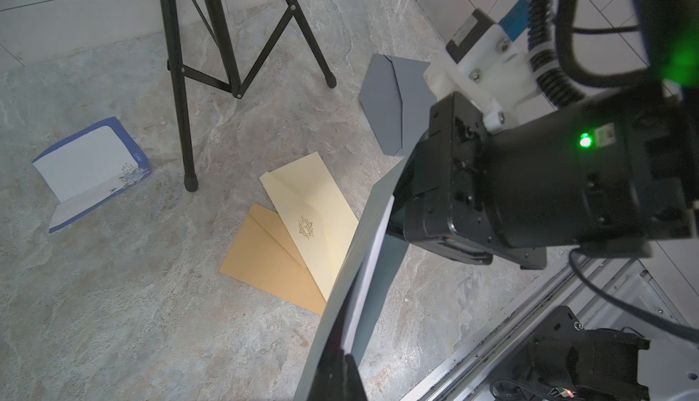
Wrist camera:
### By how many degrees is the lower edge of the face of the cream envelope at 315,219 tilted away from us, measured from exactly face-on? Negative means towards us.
-17

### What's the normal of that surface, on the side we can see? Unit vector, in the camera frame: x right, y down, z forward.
[0.23, -0.36, -0.90]

